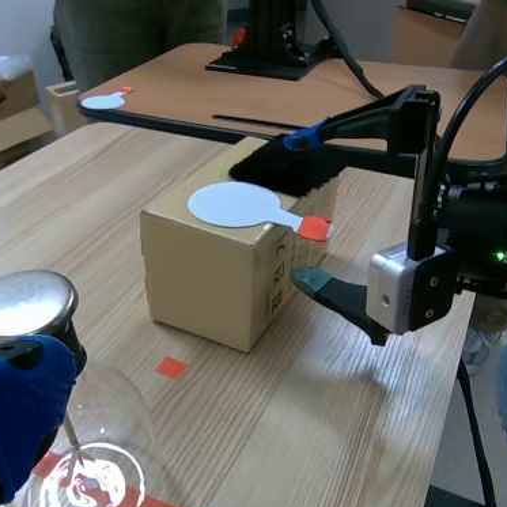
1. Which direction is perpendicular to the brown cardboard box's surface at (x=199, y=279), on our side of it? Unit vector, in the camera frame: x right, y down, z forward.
[-0.44, 0.46, -0.77]
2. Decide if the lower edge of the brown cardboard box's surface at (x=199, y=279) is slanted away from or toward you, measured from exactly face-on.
away
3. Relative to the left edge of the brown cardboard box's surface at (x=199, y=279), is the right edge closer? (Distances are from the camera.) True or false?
true
